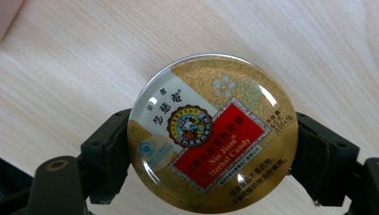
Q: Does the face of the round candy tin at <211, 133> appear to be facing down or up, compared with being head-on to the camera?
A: down
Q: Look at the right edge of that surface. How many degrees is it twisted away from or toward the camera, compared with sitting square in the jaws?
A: 1° toward
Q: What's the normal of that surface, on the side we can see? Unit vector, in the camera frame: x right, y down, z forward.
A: [-0.01, 0.24, -0.97]
